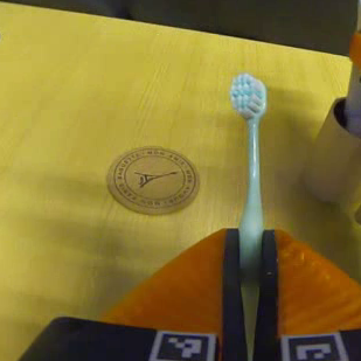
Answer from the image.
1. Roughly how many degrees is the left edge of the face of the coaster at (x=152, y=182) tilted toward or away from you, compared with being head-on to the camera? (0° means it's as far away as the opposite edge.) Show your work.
Normal (right, down, forward): [0.09, -0.60, -0.79]
Result: 3 degrees toward me
